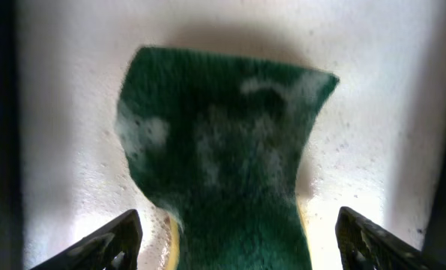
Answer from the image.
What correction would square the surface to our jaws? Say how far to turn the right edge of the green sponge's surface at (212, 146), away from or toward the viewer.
turn it 2° toward the viewer
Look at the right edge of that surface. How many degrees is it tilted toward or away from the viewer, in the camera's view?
4° toward
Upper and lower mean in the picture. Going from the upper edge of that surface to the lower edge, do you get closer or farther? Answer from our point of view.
farther
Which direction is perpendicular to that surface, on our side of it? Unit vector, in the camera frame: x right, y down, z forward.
(-0.03, 0.09, -1.00)
